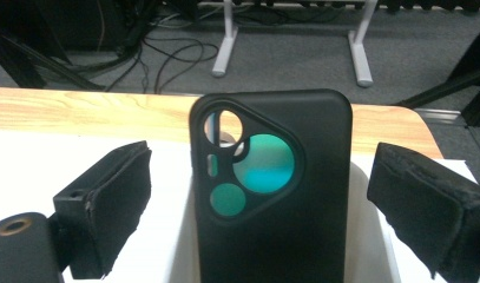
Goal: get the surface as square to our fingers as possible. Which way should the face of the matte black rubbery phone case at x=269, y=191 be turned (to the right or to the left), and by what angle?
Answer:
turn it right by 1°
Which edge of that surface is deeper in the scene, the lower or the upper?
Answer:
lower
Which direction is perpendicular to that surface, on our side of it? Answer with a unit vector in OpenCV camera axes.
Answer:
[0.01, 0.15, -0.99]
